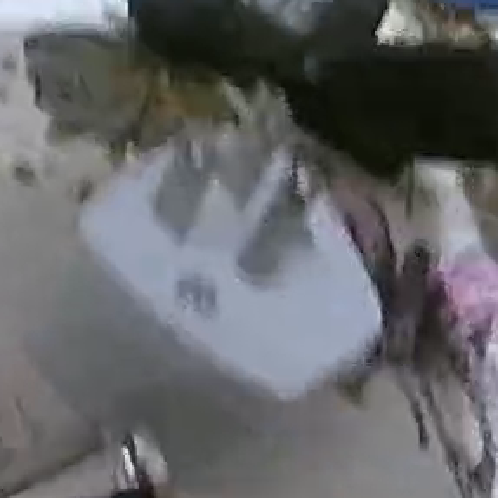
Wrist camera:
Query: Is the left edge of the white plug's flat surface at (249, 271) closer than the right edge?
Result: yes
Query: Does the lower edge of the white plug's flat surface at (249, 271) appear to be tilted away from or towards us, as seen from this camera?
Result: towards
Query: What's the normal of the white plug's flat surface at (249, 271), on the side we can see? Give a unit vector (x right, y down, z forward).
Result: x=0.37, y=-0.54, z=-0.76
